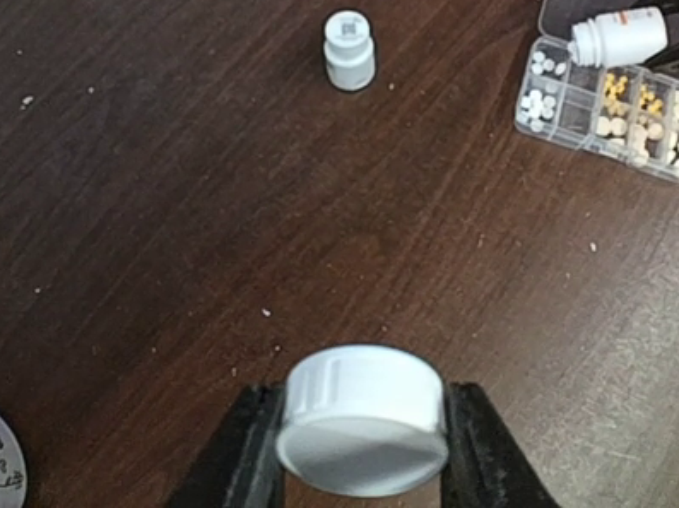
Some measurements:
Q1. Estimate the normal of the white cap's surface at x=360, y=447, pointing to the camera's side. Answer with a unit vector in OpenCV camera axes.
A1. (-0.10, 0.62, -0.78)

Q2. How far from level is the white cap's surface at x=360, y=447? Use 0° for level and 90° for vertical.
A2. 50 degrees.

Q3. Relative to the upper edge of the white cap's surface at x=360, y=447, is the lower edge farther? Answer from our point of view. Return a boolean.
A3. True

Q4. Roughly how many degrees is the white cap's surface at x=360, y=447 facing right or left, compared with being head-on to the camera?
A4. Left by 7 degrees.

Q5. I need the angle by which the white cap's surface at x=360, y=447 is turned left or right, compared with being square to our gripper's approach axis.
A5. Left by 4 degrees.

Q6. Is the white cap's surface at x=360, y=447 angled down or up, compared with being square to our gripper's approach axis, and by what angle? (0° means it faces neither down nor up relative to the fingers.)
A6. Down by 1 degree.

